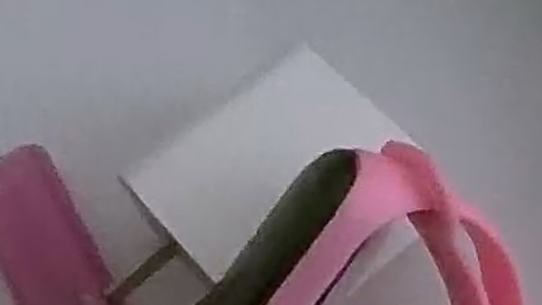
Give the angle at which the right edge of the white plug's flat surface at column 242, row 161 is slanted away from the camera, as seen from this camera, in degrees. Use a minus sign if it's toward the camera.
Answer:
-10
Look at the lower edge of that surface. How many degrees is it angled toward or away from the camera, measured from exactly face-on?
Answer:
toward by 27°
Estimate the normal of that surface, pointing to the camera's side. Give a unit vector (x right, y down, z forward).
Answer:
(-0.12, -0.46, -0.88)
